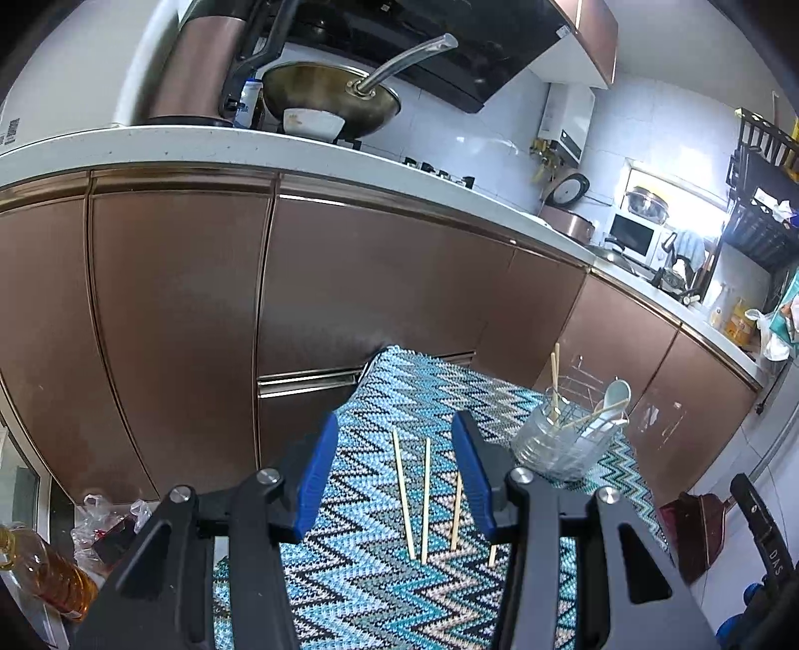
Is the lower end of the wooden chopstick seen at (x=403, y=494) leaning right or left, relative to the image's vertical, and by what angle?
8 degrees right
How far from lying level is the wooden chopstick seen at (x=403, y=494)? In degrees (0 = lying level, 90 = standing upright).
0 degrees
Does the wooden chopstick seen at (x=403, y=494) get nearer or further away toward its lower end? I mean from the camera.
nearer
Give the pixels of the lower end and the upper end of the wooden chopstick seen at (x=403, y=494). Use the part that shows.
(x=412, y=560) and (x=394, y=427)
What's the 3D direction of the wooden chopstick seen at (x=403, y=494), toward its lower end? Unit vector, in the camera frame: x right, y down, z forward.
[0.11, 0.45, -0.89]
